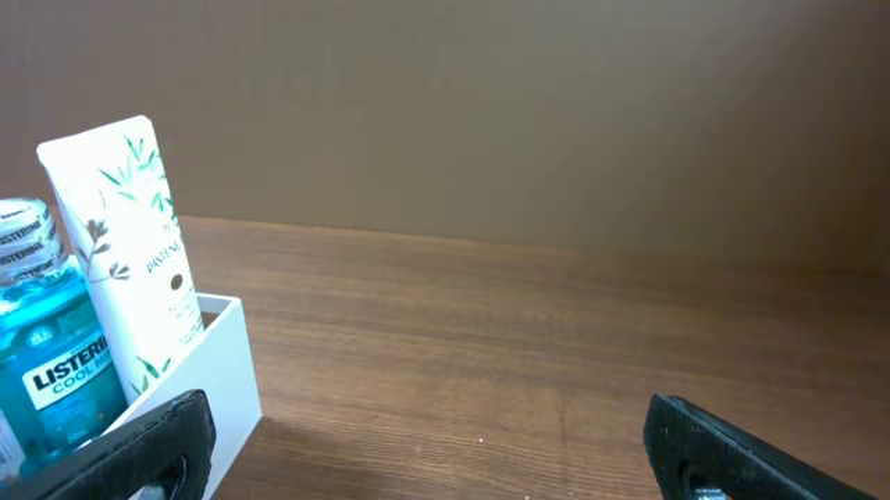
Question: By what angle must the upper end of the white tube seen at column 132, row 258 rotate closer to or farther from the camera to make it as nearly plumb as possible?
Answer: Turn it 8 deg closer to the camera.

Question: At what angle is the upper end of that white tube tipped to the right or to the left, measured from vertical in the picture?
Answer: 15 deg to the left.

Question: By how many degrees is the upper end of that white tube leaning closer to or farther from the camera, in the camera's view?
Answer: 17 deg closer to the camera.

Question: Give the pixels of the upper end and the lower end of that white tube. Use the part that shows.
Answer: column 95, row 118 and column 168, row 390

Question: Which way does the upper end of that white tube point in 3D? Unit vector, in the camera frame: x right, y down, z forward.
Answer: (-0.02, -0.94, -0.33)

